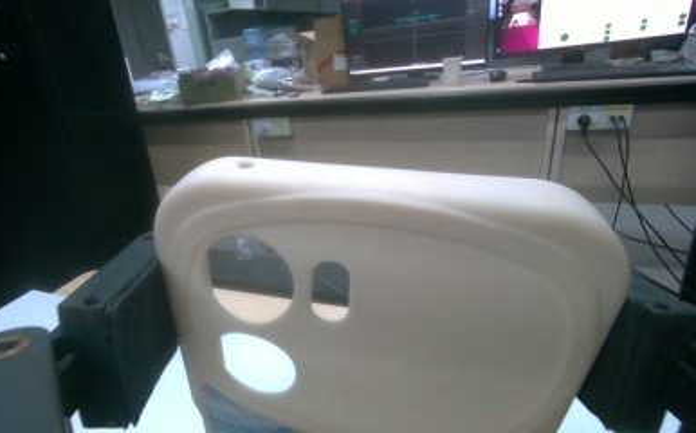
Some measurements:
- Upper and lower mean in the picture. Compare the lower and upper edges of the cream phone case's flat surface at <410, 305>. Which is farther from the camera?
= lower
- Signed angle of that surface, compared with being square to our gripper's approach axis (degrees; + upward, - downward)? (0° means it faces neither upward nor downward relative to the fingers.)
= -4
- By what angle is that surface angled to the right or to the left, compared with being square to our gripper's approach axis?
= 13 degrees left
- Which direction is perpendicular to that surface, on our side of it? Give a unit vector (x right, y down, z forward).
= (-0.14, 0.36, -0.92)
